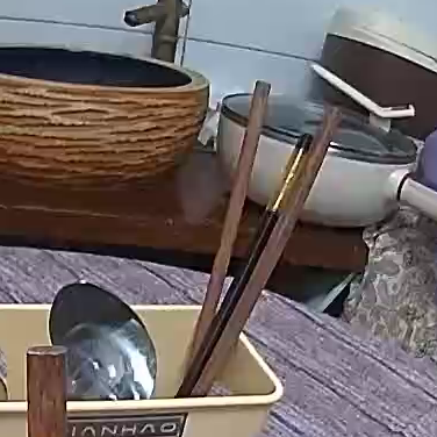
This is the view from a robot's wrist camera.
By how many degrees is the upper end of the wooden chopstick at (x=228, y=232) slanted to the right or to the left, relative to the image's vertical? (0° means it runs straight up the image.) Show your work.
Ends: upper (x=264, y=81); lower (x=187, y=382)
Result: Right by 14 deg
